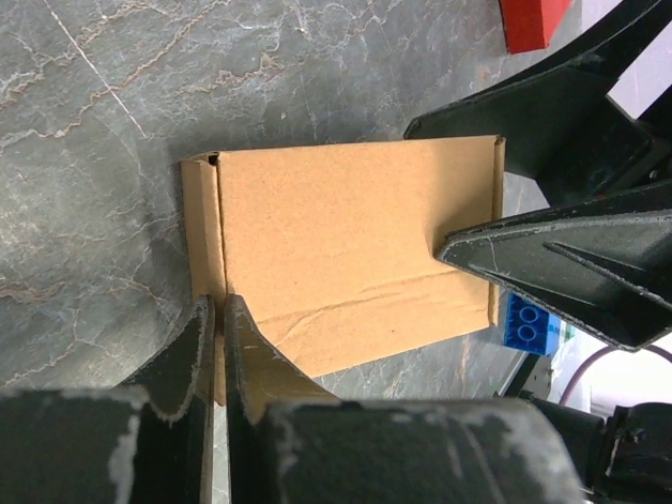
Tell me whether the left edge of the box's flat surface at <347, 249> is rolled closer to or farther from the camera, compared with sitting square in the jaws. Closer.
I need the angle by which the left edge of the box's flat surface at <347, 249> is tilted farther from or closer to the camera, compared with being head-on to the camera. 39 deg closer.
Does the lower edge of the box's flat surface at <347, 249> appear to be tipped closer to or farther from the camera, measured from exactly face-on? Farther.
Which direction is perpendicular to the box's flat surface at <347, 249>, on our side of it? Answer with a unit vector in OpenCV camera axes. (0.60, 0.14, -0.79)
